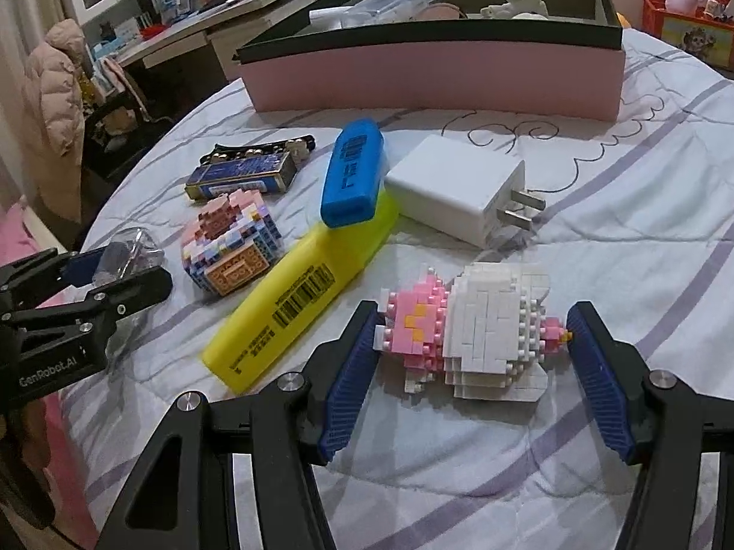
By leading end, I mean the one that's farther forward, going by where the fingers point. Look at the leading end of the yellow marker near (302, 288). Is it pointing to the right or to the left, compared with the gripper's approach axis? To the right.
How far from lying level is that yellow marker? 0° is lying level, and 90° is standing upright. 3°.
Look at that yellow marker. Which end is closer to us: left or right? The left end.
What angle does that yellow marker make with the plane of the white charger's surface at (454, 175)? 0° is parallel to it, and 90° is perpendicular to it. 4°.
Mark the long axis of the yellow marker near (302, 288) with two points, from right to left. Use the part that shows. (396, 203) and (214, 375)
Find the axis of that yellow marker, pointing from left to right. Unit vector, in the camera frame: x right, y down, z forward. (0.68, -0.66, 0.30)
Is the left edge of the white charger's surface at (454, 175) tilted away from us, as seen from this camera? Yes.
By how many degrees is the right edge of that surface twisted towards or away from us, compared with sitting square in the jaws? Towards us by 5°.
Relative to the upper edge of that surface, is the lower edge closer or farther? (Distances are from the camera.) Closer.
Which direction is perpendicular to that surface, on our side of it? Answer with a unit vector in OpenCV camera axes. (-0.30, -0.55, -0.78)
